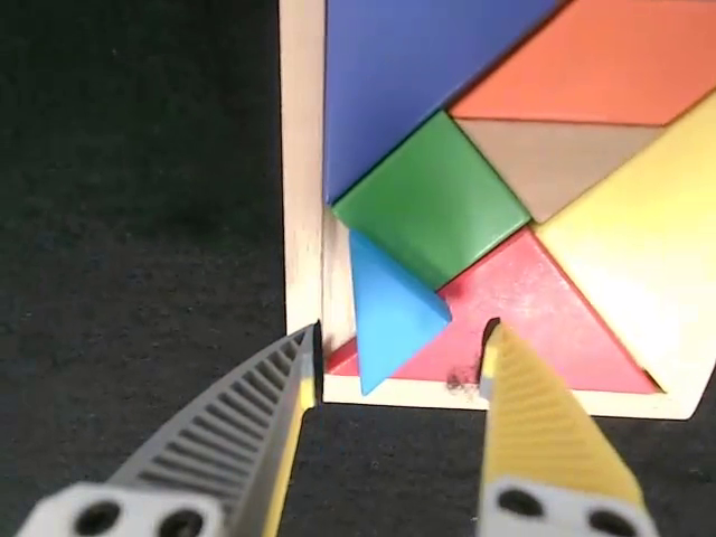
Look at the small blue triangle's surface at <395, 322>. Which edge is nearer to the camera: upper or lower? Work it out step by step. Normal (right, down, forward): (-0.04, 0.35, -0.93)
Result: Upper
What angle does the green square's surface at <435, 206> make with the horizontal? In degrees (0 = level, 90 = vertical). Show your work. Normal (right, down, forward): (-0.01, 0.42, -0.91)
Up: (-0.05, 0.45, -0.89)
Result: 3°
